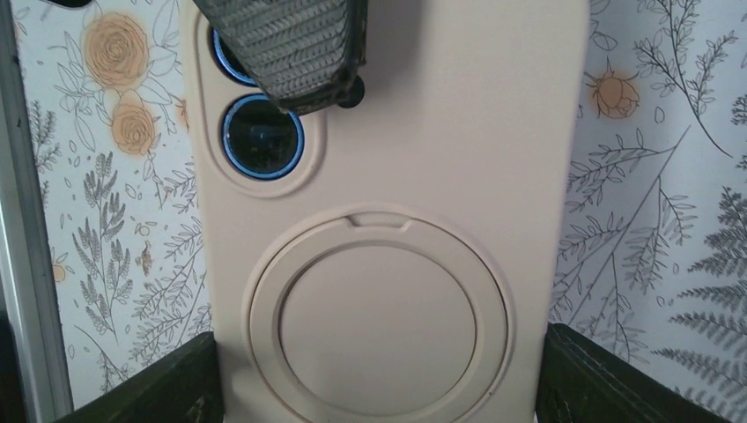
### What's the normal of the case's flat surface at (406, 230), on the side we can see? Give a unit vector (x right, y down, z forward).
[-0.03, 0.22, -0.97]

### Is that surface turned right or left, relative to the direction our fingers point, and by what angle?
0°

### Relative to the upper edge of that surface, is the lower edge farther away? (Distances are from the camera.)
yes

